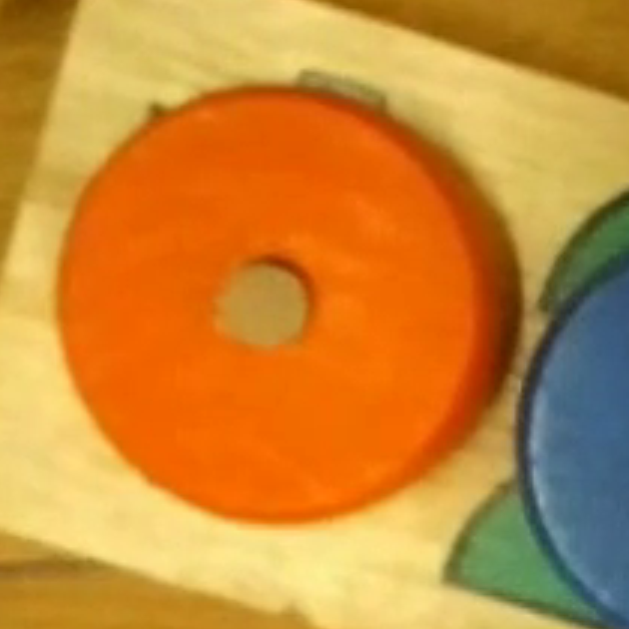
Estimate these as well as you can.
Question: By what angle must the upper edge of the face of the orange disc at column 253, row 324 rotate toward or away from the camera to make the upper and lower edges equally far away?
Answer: Turn it 3° toward the camera.

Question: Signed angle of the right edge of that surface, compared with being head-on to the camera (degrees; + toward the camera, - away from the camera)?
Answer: 12

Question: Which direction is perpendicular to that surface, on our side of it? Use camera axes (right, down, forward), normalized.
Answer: (-0.18, -0.05, -0.98)

